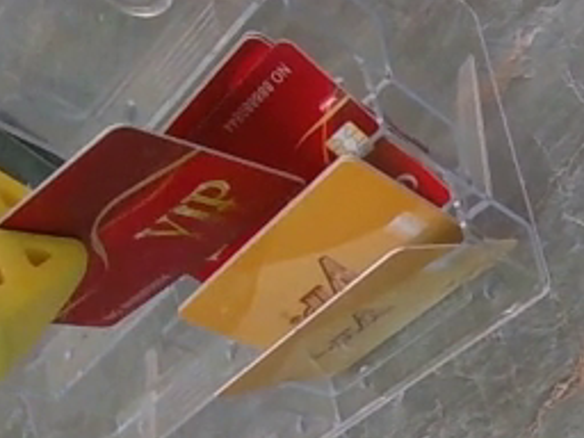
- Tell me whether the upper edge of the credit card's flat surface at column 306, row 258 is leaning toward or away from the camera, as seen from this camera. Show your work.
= Normal (right, down, forward): x=-0.01, y=0.71, z=-0.70
Result: Toward the camera
